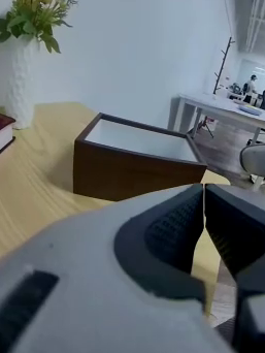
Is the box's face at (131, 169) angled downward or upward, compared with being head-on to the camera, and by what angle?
36° down
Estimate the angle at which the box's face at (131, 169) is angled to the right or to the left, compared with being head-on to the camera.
4° left
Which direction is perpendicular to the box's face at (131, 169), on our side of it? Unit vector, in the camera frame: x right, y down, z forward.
x=-0.05, y=0.62, z=-0.78
